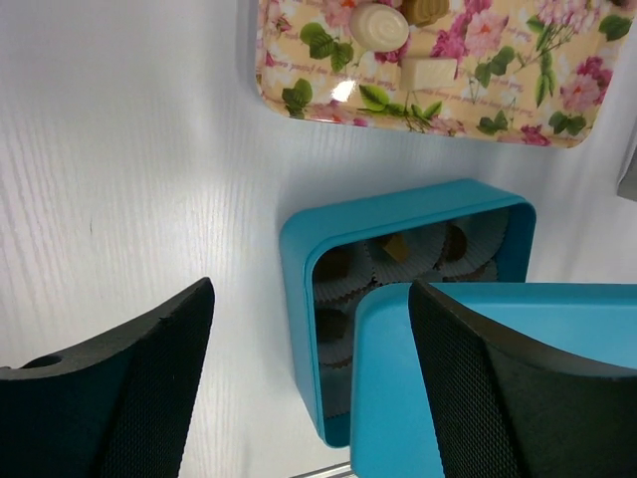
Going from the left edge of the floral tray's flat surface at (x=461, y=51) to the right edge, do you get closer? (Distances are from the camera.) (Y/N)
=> N
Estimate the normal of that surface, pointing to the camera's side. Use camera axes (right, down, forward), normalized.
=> (0.35, 0.39, -0.85)
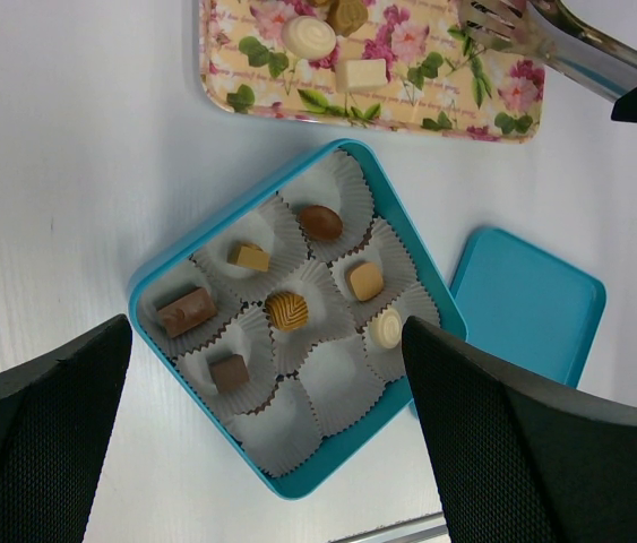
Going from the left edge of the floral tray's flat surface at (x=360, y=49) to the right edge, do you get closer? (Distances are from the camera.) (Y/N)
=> N
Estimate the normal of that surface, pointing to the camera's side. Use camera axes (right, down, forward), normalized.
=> (0.42, 0.14, -0.90)
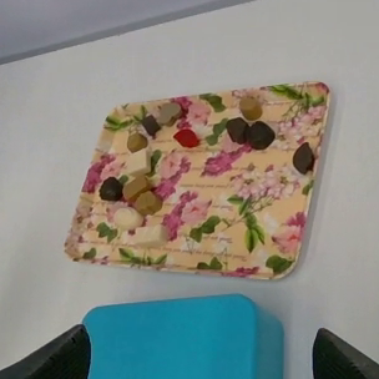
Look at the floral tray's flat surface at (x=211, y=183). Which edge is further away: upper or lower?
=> Upper
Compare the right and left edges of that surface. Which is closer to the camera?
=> Right
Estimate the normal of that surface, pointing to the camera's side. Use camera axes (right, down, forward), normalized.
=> (-0.49, -0.46, -0.74)
